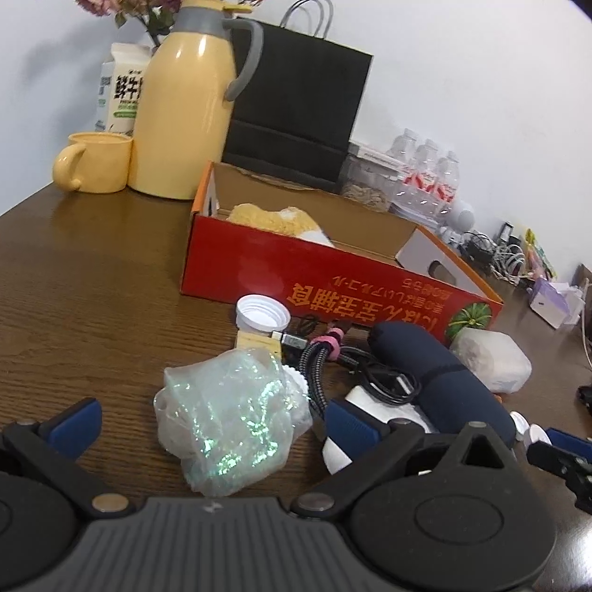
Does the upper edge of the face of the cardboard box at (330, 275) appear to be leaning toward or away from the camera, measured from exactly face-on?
toward
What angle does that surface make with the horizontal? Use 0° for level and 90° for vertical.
87°
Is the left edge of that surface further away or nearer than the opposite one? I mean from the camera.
nearer
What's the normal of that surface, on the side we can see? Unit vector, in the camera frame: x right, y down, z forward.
[0.14, 0.57, -0.81]
